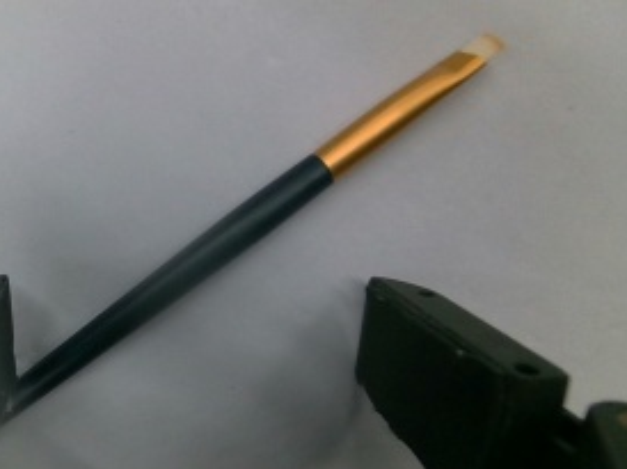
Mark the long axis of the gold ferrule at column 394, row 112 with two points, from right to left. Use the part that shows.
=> column 478, row 51 and column 324, row 163
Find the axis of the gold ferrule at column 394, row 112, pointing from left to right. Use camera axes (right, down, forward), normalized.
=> x=0.77, y=-0.58, z=0.26
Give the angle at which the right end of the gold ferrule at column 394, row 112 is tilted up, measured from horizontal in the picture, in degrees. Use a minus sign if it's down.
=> 36
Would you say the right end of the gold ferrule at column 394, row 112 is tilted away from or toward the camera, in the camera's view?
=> away
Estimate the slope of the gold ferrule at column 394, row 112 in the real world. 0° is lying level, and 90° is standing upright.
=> 1 degree
